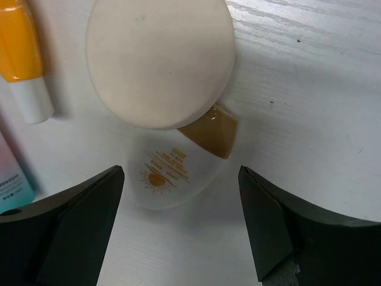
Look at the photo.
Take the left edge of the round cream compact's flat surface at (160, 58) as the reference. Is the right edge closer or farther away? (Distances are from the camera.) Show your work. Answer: Normal (right, down, forward): (-0.28, 0.14, -0.95)
Result: Closer
